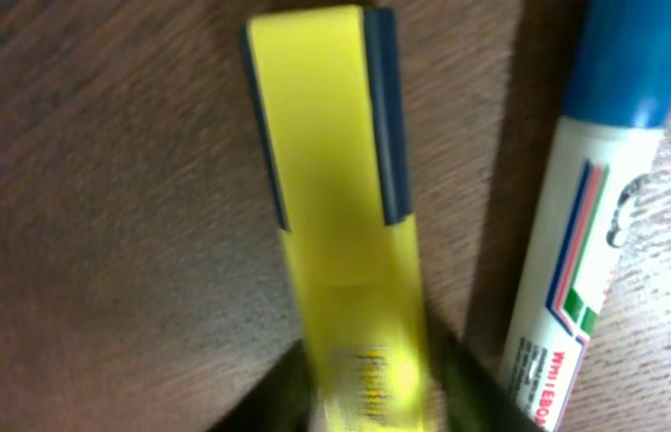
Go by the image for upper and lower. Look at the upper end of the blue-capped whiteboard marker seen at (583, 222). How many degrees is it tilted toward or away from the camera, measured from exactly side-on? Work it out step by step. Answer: Ends: upper (649, 0); lower (523, 418)
Axis, lower to upper (right, down, forward): (0.01, -0.91, -0.42)
Result: 26 degrees toward
